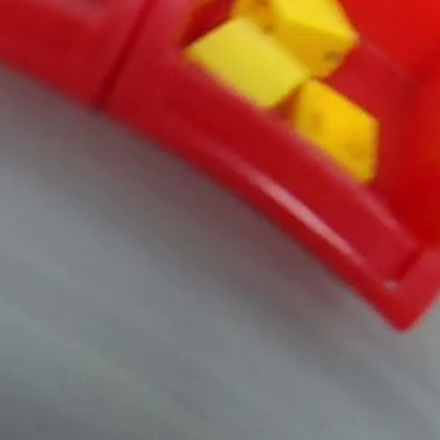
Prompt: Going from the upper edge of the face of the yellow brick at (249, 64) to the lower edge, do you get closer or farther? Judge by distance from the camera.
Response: Closer

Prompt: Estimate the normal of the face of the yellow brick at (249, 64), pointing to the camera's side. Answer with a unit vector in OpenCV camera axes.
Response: (0.40, -0.39, -0.83)

